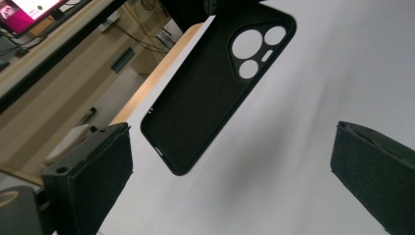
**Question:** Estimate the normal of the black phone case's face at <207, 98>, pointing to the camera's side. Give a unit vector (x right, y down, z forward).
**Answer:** x=-0.47, y=-0.21, z=-0.86

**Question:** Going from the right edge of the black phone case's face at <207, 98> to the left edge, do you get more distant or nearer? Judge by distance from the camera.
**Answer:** more distant

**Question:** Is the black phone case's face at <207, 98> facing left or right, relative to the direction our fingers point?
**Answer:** left

